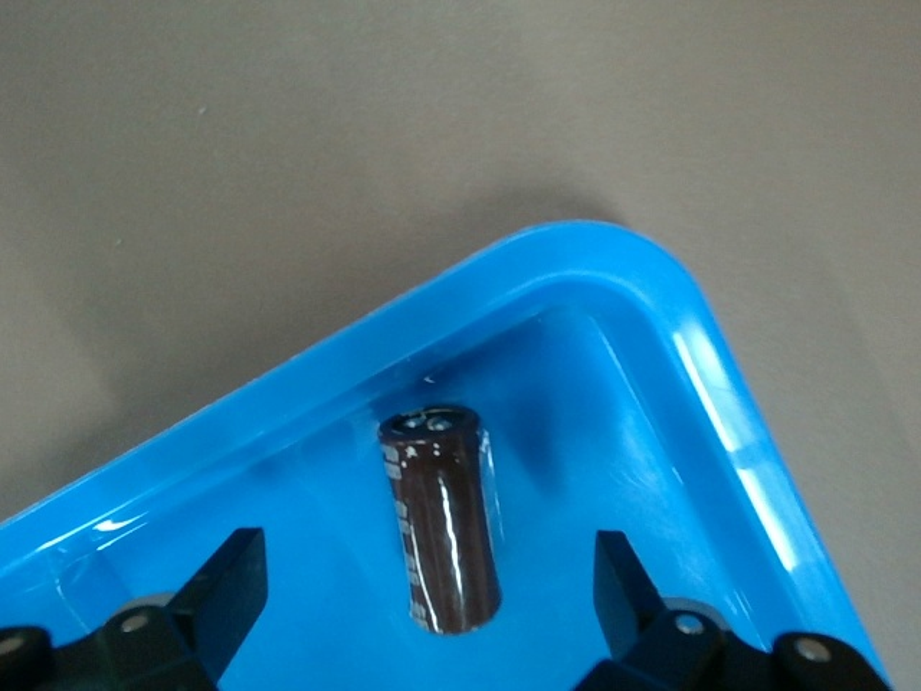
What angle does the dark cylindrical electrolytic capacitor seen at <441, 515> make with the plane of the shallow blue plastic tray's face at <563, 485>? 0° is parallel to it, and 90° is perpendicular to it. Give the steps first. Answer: Ends: upper <423, 409>; lower <462, 632>
Axis, lower to upper (right, down, forward): x=-0.15, y=-0.97, z=-0.20
Other normal: x=-0.08, y=0.21, z=-0.97
Result: 0 deg
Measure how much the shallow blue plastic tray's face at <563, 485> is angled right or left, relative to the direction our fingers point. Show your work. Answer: Normal (right, down, forward): x=-0.08, y=0.21, z=-0.97
Fingers: x=0.01, y=-0.08, z=1.00
Result: 4 deg left
